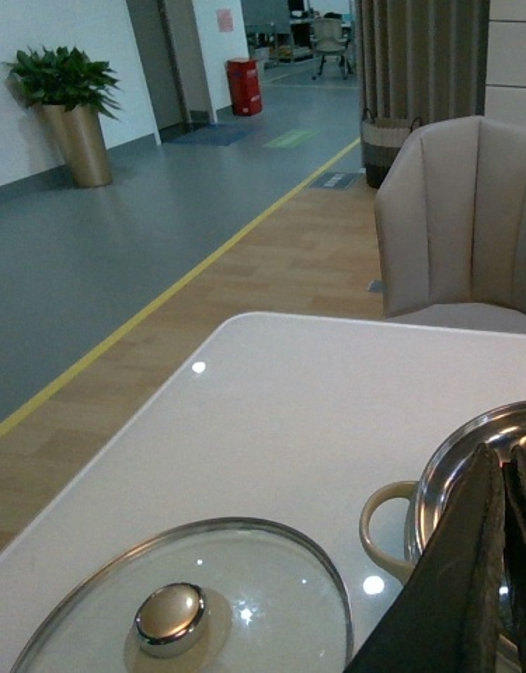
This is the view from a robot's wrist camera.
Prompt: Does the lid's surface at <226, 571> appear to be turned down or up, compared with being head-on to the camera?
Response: up

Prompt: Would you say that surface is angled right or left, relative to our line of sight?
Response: left

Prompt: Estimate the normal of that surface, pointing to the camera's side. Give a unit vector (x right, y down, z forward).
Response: x=-0.16, y=-0.86, z=-0.48

